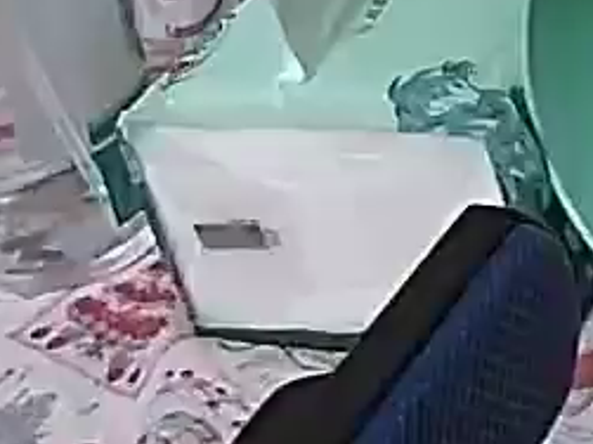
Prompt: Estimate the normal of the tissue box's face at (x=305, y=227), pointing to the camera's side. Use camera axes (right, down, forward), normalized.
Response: [-0.45, 0.49, -0.75]

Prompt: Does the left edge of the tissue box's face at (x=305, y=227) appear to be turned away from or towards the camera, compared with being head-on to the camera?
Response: away from the camera

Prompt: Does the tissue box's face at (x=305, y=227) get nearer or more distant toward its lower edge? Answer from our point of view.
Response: more distant

